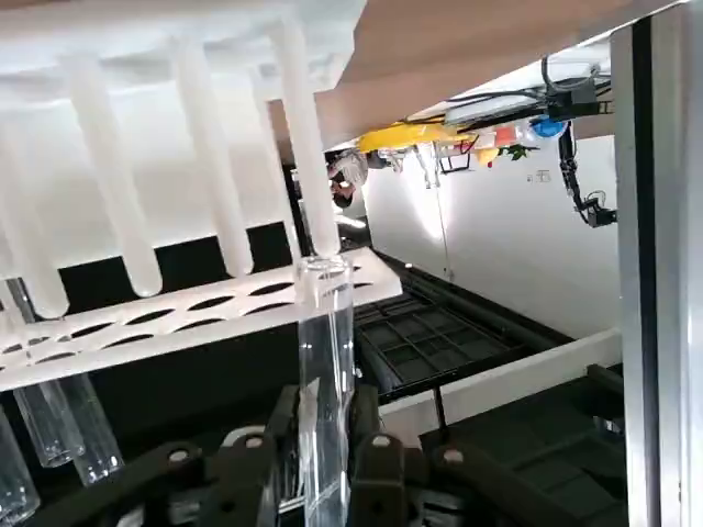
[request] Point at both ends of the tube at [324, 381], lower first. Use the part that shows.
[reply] [322, 526] and [326, 256]
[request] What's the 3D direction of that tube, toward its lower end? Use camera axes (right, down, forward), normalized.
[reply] (-0.02, 1.00, 0.06)
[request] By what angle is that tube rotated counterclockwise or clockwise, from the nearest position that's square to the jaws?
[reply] 1 degree CW.
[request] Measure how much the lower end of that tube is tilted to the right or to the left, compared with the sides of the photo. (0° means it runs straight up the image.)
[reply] 1 degree left.
